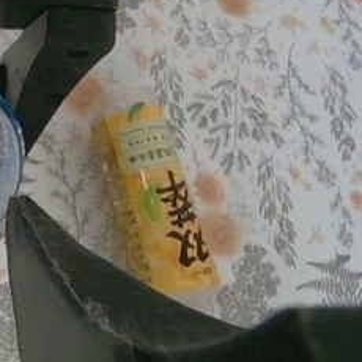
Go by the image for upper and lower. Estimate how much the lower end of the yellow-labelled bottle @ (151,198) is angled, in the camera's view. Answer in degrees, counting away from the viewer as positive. -8
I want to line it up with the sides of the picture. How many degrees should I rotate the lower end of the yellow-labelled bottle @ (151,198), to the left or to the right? Turn it left by 19°
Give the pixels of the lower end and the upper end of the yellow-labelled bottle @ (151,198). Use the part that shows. (190,311) and (115,93)
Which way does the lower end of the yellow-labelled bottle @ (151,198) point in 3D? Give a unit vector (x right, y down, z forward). x=0.31, y=0.94, z=-0.14
